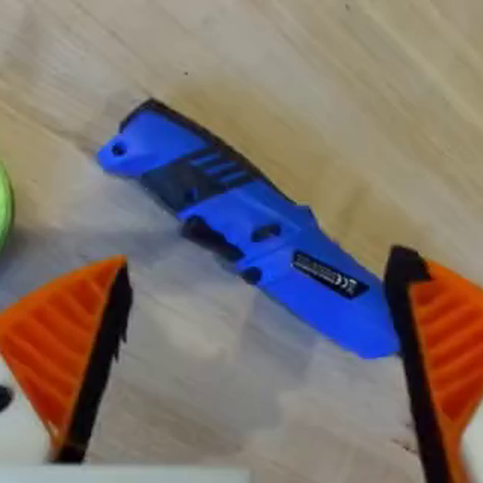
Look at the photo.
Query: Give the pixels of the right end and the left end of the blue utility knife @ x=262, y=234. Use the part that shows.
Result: x=397, y=350 and x=125, y=118
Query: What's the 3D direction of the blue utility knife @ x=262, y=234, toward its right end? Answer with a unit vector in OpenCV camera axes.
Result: x=0.75, y=0.63, z=0.19
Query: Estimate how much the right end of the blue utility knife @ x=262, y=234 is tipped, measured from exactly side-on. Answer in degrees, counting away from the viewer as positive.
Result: 13
